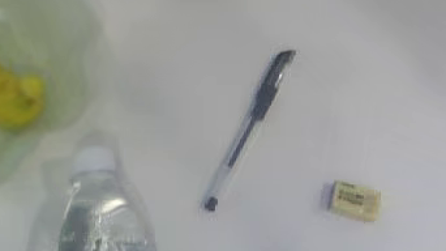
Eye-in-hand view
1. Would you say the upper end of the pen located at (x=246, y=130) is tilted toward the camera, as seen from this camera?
no
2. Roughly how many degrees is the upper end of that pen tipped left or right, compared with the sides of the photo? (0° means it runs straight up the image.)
28 degrees right
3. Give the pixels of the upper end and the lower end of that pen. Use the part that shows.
(x=289, y=49) and (x=204, y=209)
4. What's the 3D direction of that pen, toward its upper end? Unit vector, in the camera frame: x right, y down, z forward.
(0.44, -0.81, 0.39)
